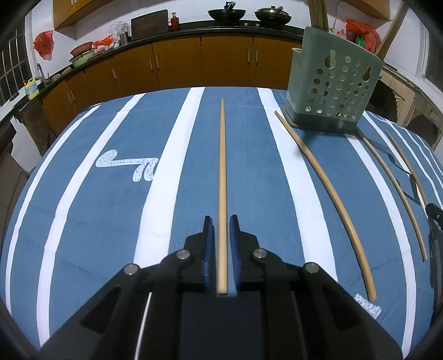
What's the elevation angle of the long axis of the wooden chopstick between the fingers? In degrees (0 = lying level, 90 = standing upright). 2 deg.
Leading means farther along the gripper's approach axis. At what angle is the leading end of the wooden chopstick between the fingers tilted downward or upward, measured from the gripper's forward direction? Upward by 35 deg.
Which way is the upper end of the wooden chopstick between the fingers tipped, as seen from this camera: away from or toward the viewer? Away from the viewer.
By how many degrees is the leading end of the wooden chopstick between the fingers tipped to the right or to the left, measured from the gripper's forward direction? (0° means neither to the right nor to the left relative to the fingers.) To the right by 1 deg.
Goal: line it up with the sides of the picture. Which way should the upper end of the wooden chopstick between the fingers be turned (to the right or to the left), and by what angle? 0 deg.
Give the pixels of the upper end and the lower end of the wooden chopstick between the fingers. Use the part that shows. (222, 99) and (222, 294)
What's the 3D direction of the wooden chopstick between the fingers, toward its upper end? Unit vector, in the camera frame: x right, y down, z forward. (0.00, -0.76, 0.64)
